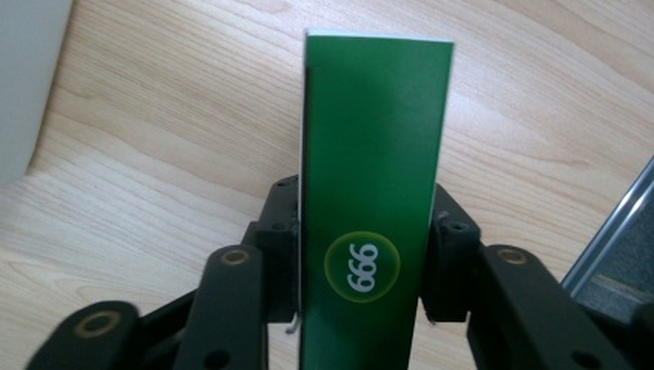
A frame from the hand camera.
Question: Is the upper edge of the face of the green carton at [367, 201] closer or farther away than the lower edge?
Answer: closer

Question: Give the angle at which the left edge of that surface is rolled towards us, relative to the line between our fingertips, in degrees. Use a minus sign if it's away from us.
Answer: 0

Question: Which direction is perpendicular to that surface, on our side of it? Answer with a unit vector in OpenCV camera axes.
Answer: (0.00, 0.28, -0.96)

